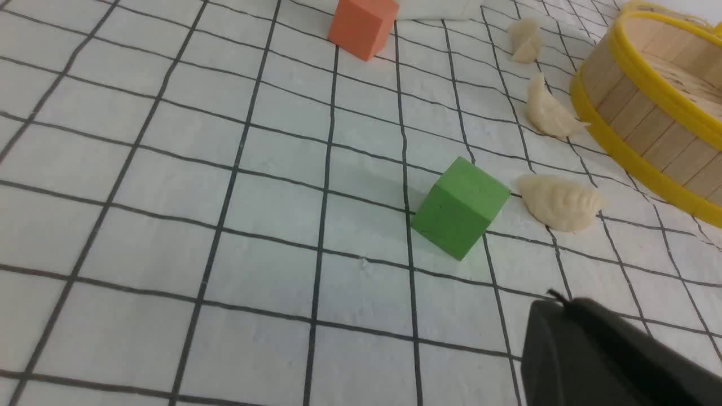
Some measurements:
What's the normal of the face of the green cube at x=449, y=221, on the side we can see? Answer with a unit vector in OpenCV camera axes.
x=-0.49, y=0.49, z=-0.72
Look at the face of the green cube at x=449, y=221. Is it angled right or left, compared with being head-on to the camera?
left
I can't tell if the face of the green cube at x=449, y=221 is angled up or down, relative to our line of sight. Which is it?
down
